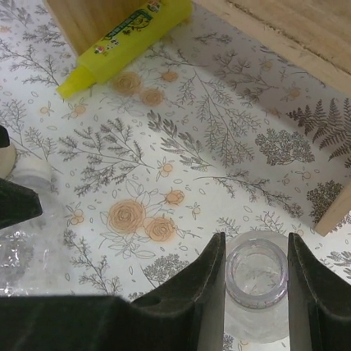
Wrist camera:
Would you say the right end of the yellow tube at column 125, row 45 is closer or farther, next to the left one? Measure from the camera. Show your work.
Ends: right column 190, row 0; left column 57, row 92
Axis, left to right (right, down, forward): [0.73, -0.67, 0.13]
Result: Farther.

